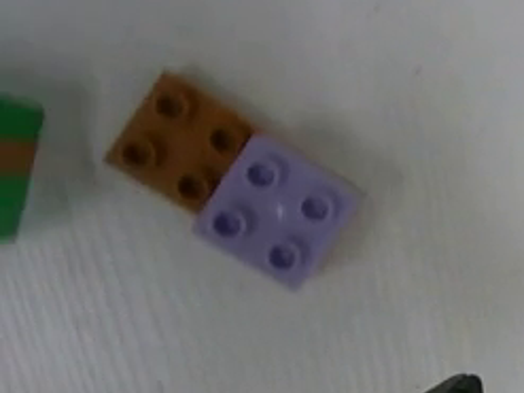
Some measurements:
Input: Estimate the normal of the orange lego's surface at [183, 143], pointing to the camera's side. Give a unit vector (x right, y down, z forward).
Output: [-0.23, -0.02, -0.97]
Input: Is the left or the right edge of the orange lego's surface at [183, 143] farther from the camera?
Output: left
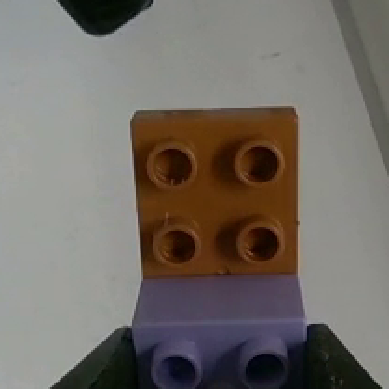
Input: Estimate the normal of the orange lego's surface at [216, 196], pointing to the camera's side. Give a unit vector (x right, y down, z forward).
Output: [-0.08, 0.22, -0.97]
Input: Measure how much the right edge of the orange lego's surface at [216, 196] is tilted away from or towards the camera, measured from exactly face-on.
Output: towards by 3 deg
